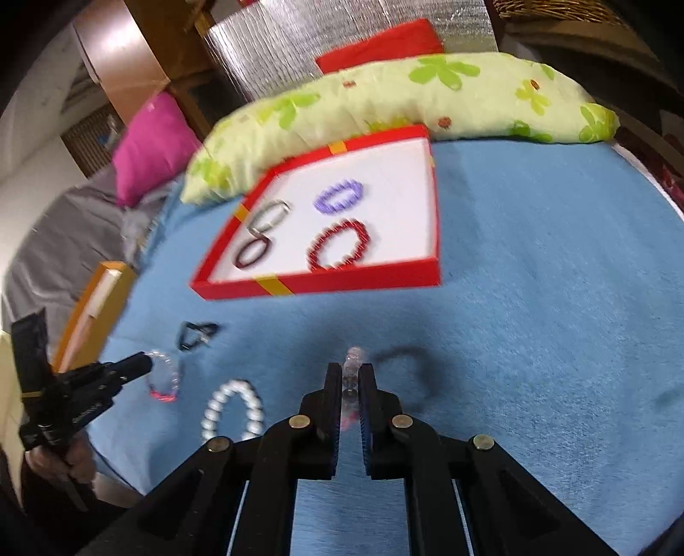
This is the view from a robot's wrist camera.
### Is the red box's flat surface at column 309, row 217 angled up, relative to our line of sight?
Yep.

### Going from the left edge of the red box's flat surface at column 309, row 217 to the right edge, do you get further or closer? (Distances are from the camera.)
Closer.

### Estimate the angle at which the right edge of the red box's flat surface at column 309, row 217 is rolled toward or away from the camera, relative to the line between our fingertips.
Toward by 21 degrees.

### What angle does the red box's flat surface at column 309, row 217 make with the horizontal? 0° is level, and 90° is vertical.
1 degree.

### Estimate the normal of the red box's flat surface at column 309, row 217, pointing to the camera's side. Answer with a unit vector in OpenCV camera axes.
[-0.37, -0.61, -0.70]

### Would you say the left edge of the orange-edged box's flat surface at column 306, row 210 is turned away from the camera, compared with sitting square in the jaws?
Yep.

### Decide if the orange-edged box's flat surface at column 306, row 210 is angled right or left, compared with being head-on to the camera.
Left.

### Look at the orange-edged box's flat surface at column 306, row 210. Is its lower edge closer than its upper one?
Yep.

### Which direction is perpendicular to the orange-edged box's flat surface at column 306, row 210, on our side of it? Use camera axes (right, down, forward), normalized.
[-0.37, -0.61, -0.70]

